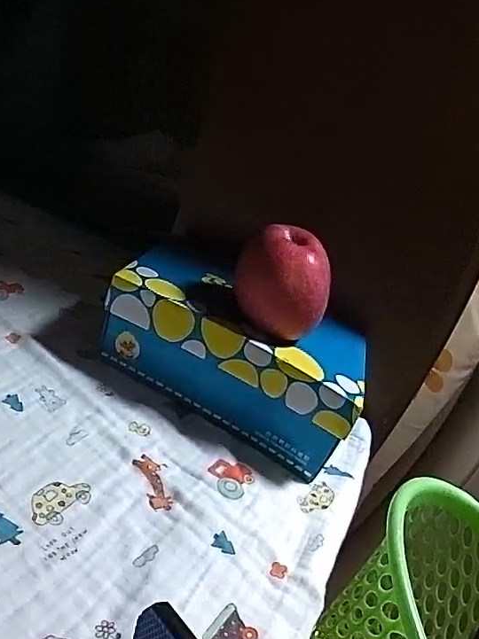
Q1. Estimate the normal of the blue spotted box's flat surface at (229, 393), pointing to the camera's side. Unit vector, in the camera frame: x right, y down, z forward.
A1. x=-0.27, y=0.40, z=-0.87

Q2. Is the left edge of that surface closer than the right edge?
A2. No

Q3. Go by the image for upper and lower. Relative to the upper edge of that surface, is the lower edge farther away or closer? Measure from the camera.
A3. Farther away

